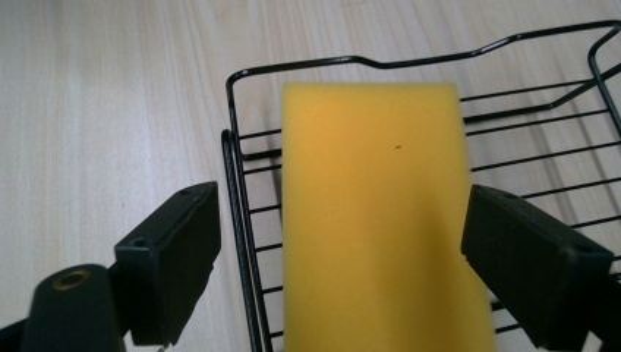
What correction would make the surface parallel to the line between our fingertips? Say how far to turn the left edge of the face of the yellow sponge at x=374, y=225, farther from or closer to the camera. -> turn it 2° farther from the camera
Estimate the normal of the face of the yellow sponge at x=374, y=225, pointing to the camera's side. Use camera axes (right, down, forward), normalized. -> x=0.05, y=-0.25, z=-0.97
